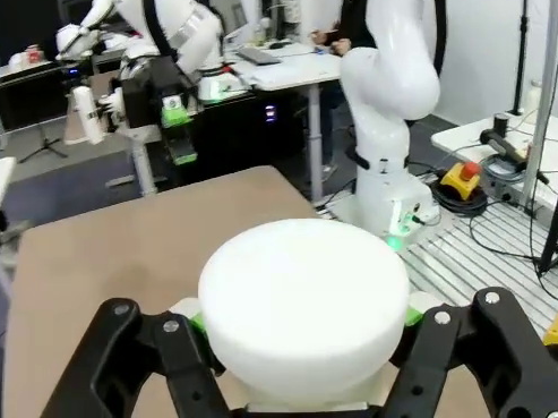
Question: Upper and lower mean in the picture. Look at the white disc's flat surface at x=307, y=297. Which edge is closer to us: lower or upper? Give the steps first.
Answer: Normal (right, down, forward): x=-0.09, y=-0.83, z=-0.55
Result: lower

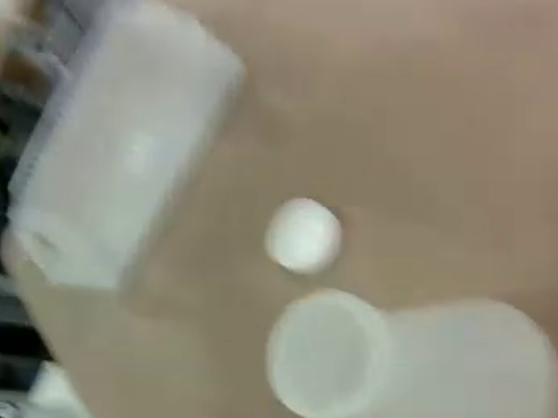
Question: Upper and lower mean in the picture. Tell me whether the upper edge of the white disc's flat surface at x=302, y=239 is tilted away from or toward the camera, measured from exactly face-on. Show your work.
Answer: Normal (right, down, forward): x=-0.60, y=-0.31, z=-0.74
Result: away

